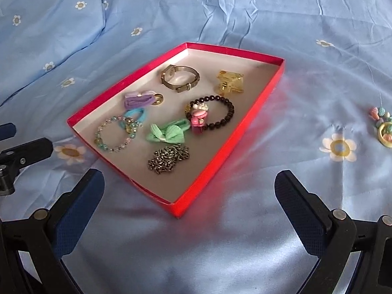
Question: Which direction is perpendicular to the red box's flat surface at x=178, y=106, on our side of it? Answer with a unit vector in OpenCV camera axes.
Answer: [-0.12, -0.66, -0.74]

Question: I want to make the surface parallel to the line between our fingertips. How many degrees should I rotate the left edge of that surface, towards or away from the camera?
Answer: Turn it 9° towards the camera

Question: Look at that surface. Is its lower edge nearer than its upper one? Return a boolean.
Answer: True

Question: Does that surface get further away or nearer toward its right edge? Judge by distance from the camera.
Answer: Nearer

